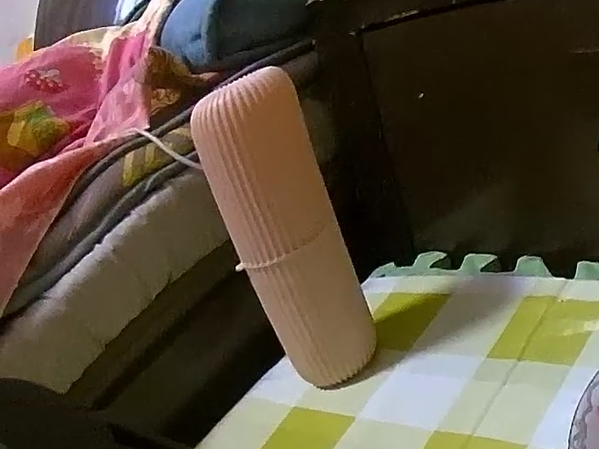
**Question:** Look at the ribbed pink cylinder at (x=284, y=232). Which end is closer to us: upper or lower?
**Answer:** Upper

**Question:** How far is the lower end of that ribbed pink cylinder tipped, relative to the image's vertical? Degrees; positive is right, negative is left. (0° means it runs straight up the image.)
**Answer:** 19

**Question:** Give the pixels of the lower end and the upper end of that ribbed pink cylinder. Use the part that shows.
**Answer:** (x=344, y=383) and (x=239, y=78)

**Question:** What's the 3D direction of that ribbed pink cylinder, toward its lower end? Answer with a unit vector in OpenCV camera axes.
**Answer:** x=0.35, y=0.88, z=0.32

